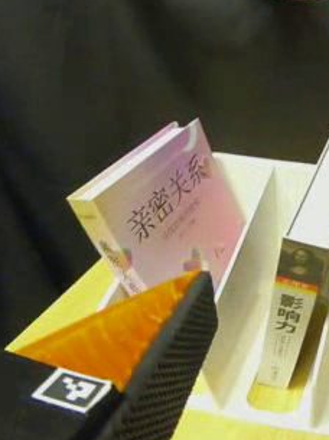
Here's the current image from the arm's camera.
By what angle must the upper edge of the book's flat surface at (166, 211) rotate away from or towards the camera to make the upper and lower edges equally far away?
turn it 5 degrees away from the camera
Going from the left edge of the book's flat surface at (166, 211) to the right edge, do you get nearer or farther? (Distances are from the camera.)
farther
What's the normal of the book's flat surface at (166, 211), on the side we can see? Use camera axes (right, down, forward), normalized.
x=0.76, y=0.07, z=-0.64
